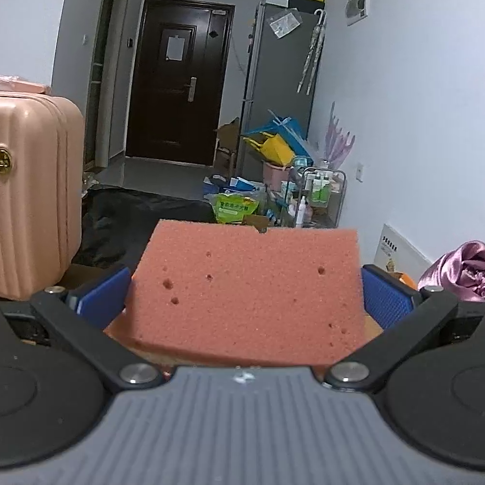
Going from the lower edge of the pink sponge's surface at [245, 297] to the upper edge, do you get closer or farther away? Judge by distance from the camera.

farther away

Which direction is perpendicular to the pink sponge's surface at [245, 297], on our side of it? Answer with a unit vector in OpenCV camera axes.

x=-0.05, y=-0.67, z=-0.74

